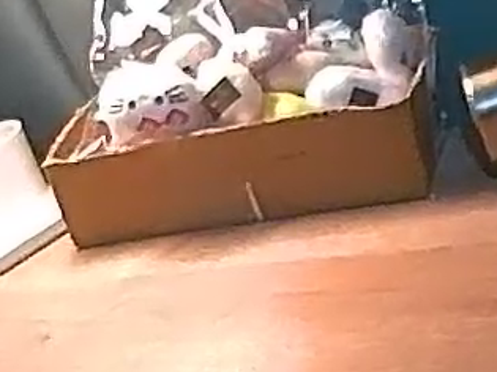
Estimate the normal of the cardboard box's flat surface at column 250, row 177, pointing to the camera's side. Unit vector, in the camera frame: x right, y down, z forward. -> [-0.25, 0.55, -0.80]
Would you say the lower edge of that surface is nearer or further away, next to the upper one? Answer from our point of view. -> further away
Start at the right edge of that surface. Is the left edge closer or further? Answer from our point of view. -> further
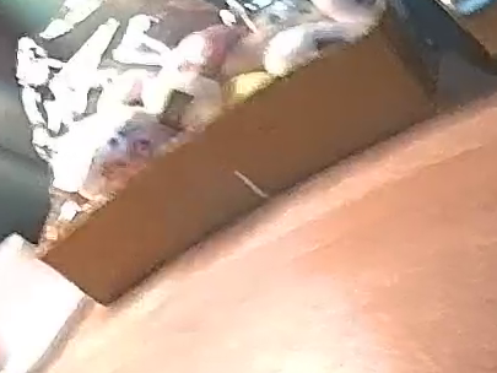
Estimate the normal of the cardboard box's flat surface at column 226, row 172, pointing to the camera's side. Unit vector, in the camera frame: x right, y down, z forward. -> [-0.09, 0.59, -0.80]
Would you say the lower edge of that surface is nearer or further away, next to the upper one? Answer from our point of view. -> further away
